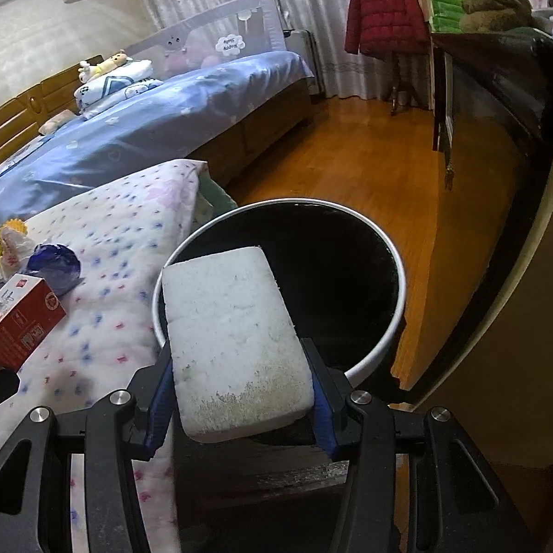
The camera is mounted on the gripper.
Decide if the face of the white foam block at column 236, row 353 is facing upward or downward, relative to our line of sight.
Up
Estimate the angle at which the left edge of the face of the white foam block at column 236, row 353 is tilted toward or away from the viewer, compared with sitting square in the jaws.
Away by 6°
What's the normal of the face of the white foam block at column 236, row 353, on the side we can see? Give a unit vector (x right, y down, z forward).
x=0.01, y=-0.65, z=-0.76
